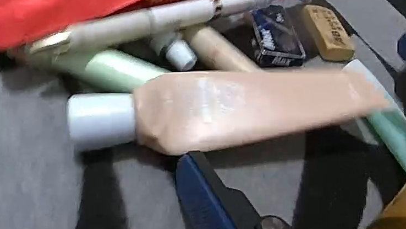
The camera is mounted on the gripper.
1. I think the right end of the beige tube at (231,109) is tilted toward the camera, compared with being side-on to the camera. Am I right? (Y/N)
N
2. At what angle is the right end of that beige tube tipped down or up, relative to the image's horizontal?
Up by 6°
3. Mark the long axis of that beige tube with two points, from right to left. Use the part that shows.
(389,88) and (68,120)
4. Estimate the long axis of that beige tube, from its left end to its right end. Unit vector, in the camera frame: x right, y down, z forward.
(0.96, -0.07, 0.27)
